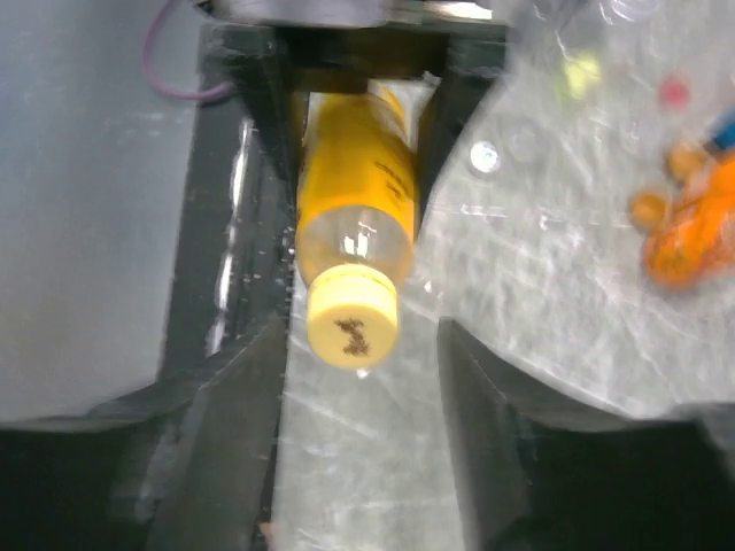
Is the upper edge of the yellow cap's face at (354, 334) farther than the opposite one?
No.
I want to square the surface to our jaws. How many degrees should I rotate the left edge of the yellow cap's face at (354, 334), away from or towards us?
Turn it away from us by 2 degrees.
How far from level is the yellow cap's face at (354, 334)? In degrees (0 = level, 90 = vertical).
44 degrees.
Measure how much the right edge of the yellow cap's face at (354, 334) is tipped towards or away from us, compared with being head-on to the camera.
Towards by 1 degree.
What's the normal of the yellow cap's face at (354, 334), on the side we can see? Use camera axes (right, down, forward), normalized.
(0.01, 0.52, -0.86)
